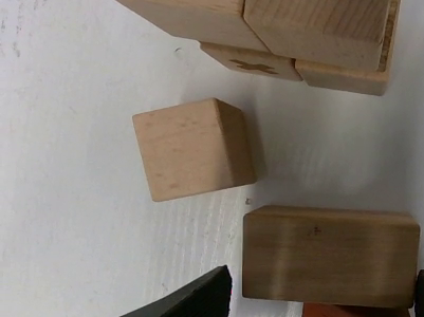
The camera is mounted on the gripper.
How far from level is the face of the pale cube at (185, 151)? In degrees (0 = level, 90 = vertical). 1°.
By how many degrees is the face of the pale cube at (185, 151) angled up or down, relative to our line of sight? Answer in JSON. {"direction": "none", "degrees": 0}
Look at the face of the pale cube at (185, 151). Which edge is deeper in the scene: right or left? Left.
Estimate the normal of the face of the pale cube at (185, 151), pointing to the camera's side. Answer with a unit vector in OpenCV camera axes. (-0.35, 0.01, -0.94)
